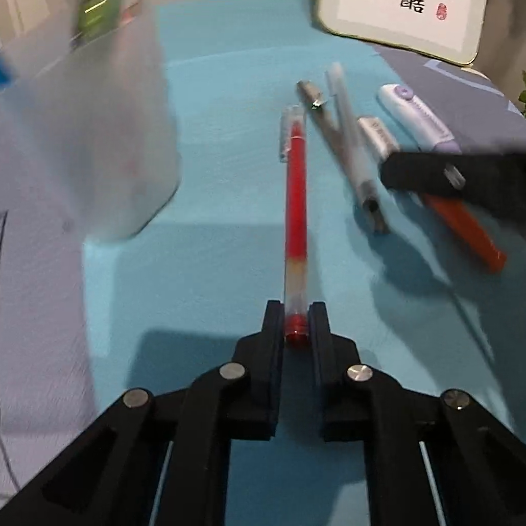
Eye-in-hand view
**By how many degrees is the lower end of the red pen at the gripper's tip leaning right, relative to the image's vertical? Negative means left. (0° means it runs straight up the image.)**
0

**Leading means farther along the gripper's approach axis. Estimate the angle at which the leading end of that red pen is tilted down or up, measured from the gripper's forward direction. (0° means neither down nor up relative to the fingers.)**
44° up

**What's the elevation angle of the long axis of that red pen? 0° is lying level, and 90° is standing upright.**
0°

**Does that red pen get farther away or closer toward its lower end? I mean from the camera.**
Closer

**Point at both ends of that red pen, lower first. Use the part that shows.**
column 296, row 347 and column 296, row 106

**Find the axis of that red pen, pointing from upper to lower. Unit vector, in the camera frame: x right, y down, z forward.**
(-0.05, 0.91, -0.42)

